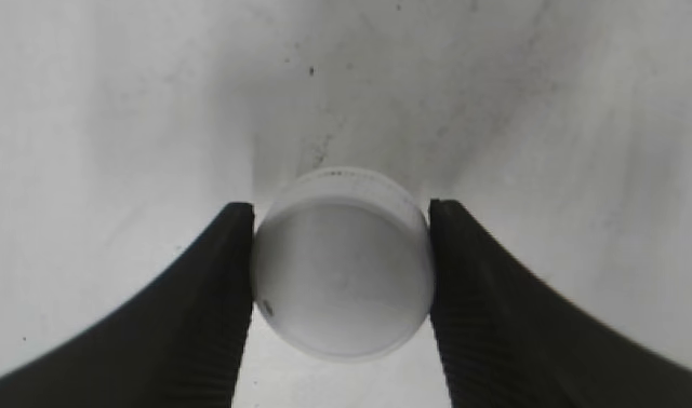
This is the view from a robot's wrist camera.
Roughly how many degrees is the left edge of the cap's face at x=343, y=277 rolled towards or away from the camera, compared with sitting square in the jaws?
away by 6°
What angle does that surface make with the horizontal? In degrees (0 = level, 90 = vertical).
9°
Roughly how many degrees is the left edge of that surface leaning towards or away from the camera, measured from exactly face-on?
away by 5°
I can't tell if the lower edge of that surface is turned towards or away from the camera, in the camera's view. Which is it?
away
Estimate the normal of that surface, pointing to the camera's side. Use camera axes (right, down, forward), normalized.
[-0.08, 0.26, -0.96]
